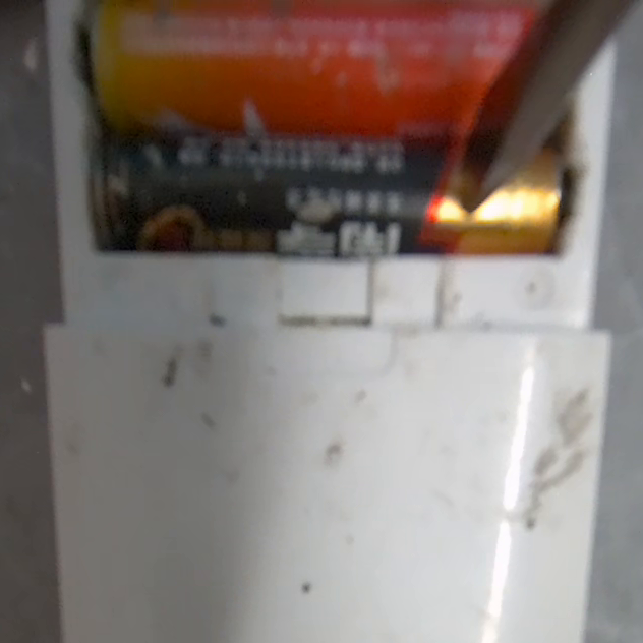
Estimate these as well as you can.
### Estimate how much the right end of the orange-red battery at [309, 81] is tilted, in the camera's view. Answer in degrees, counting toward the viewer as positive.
3

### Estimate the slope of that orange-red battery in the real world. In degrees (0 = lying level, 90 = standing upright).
10 degrees

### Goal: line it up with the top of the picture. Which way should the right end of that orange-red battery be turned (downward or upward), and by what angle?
0 degrees

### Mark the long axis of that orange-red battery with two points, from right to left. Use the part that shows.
[527, 82] and [89, 80]

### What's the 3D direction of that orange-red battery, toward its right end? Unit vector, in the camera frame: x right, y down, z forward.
x=1.00, y=0.02, z=-0.04

